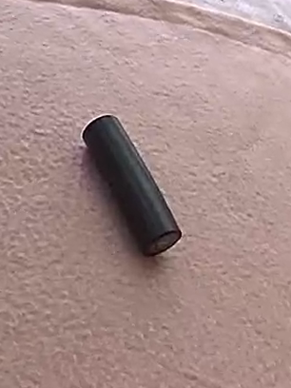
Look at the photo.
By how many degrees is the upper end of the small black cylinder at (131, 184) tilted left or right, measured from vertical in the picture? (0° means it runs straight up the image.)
Left by 28 degrees.
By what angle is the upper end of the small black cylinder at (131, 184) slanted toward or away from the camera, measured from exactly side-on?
Away by 24 degrees.
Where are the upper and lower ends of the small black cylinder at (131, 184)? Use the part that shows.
(95, 119) and (164, 251)
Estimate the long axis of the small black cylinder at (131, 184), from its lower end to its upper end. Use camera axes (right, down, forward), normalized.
(-0.44, -0.81, 0.38)
